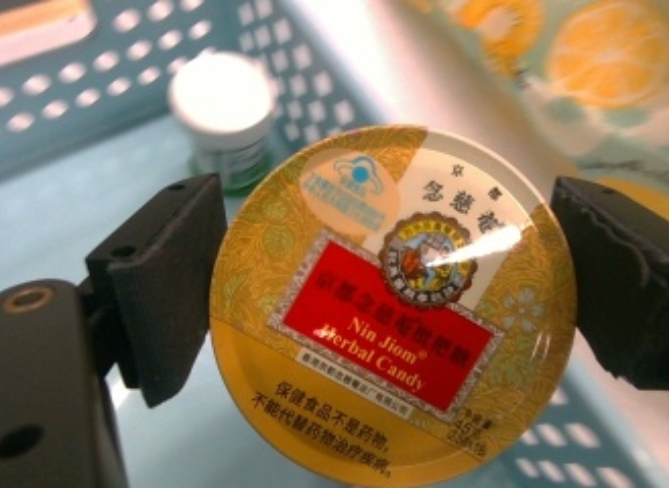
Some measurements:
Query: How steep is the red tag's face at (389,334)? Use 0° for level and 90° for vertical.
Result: 26°
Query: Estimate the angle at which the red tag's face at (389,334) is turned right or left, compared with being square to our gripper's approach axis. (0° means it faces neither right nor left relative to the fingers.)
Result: right by 2°
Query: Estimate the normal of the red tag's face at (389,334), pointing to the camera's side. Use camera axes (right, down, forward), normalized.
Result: [-0.01, 0.07, -1.00]
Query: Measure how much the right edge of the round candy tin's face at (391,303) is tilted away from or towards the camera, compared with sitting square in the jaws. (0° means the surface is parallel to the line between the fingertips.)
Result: away by 3°
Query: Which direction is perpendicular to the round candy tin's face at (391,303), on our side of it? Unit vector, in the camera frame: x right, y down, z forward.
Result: [0.00, 0.05, -1.00]
